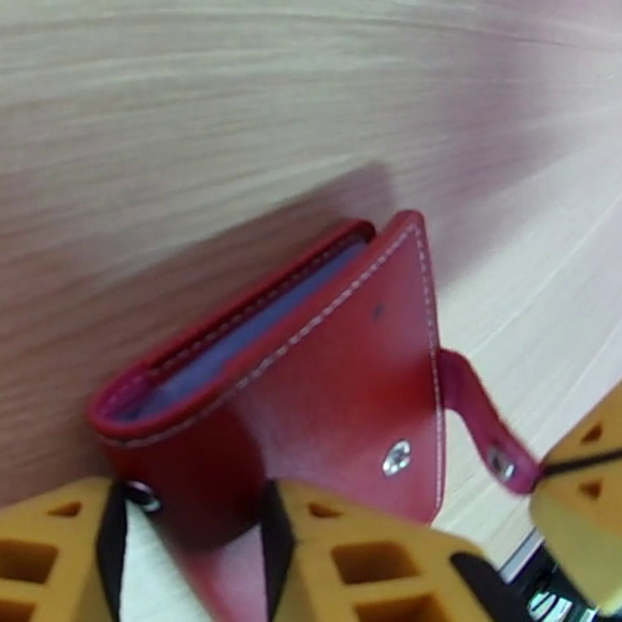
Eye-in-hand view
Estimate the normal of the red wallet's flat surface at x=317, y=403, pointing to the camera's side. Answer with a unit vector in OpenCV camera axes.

x=0.72, y=0.23, z=-0.66

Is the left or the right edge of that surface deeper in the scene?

right

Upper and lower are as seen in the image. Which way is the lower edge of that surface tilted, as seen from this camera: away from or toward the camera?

away

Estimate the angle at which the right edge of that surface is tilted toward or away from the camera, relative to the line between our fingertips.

away by 33 degrees

